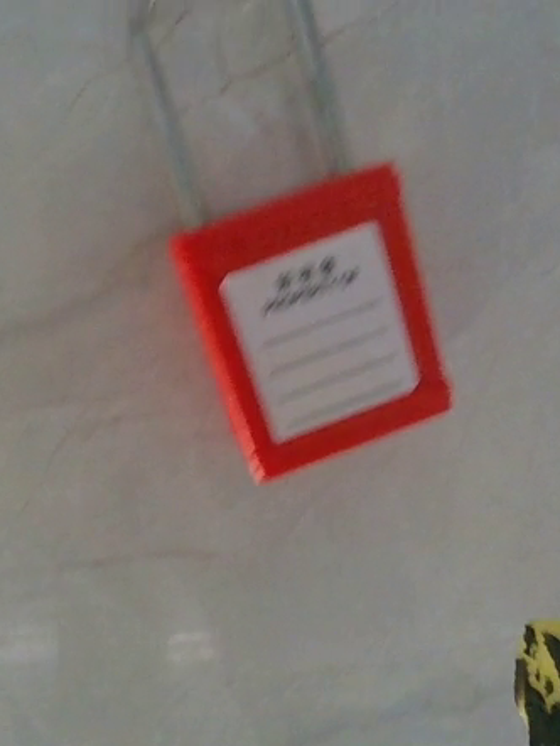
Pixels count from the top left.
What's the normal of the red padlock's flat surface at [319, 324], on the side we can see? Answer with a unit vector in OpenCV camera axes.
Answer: x=0.21, y=0.26, z=-0.94
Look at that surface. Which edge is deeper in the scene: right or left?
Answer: the right edge
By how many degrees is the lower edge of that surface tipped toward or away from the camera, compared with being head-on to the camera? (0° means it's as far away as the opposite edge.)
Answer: 11° away from the camera
